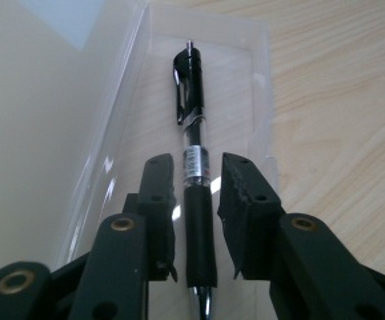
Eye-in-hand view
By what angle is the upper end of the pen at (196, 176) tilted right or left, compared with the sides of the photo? Left by 4°
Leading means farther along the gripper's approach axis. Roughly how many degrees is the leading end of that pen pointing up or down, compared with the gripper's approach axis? Up by 43°
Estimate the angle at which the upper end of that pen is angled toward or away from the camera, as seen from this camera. Away by 32°
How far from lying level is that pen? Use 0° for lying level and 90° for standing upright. 1°
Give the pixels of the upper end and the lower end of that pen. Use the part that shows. (187, 40) and (205, 319)
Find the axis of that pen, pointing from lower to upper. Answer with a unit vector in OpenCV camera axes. [-0.05, -0.87, 0.48]
